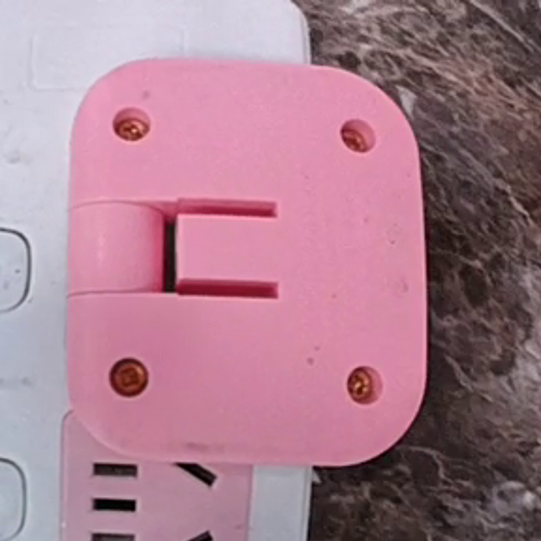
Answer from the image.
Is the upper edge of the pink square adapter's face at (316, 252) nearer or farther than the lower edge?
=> Farther
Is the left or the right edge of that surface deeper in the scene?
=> Right
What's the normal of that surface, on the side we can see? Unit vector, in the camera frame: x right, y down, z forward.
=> (0.22, -0.14, -0.96)
